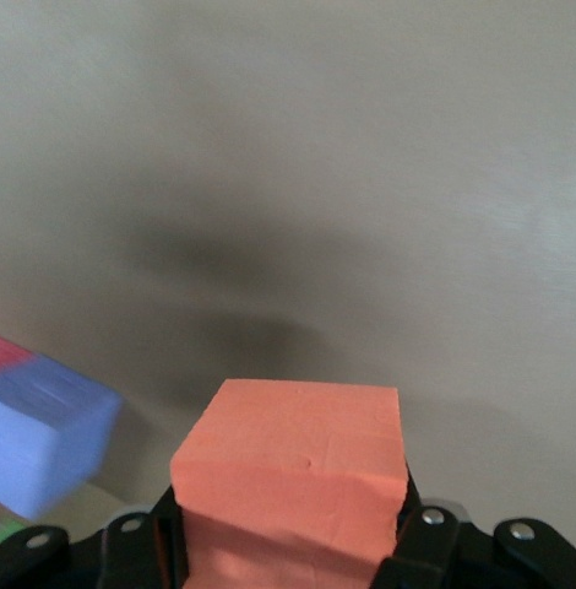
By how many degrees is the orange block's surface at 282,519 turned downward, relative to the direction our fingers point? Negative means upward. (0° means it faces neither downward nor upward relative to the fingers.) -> 7
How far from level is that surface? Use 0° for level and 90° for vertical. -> 9 deg
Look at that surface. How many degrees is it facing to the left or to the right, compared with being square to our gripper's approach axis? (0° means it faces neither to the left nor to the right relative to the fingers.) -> 5 deg left
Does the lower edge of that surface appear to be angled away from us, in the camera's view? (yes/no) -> yes
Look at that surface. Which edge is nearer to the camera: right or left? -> right
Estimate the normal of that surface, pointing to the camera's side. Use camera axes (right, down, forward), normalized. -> (-0.15, 0.23, -0.96)
